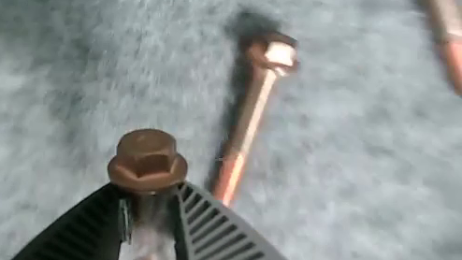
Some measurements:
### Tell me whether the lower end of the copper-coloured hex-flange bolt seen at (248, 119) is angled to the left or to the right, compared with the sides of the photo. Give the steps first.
Ends: lower (220, 203); upper (278, 33)
Result: Left

